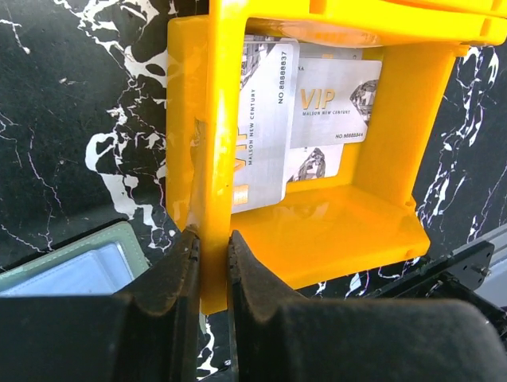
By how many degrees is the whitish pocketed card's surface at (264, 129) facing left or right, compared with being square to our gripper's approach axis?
Right by 27 degrees.
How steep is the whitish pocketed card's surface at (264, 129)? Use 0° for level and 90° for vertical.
4 degrees.
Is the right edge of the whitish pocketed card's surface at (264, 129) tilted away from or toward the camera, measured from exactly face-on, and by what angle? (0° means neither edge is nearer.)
Away by 32 degrees.
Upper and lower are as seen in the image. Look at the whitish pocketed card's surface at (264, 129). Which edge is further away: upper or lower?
Lower.
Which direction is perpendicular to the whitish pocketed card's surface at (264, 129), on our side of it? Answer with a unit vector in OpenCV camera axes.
[0.50, 0.33, -0.80]
